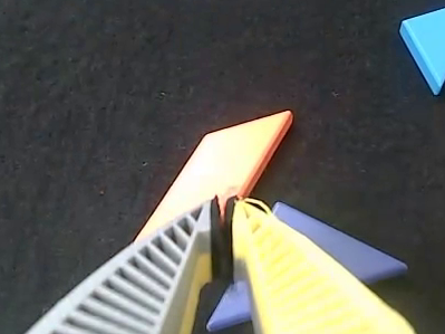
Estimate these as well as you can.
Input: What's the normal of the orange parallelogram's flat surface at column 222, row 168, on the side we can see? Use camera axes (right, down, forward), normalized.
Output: [-0.24, -0.42, -0.87]
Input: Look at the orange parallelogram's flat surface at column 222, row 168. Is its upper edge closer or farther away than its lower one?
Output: Farther away
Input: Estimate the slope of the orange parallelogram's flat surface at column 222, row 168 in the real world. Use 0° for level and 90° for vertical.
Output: 4 degrees
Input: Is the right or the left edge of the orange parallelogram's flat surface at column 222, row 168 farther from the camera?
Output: Left
